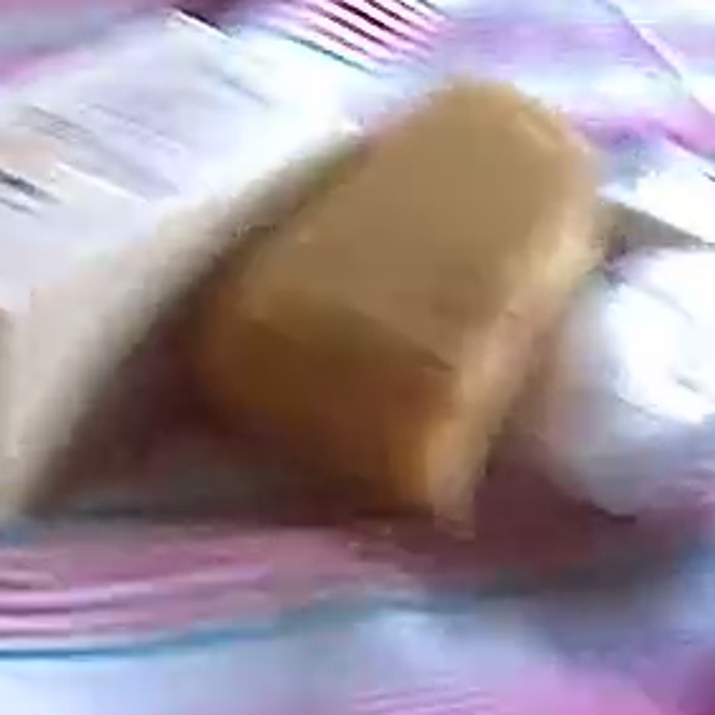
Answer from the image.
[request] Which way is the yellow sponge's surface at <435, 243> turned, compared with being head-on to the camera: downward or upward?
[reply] up
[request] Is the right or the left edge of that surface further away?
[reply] right
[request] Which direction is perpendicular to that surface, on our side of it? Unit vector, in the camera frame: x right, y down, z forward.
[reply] x=0.13, y=-0.59, z=-0.79
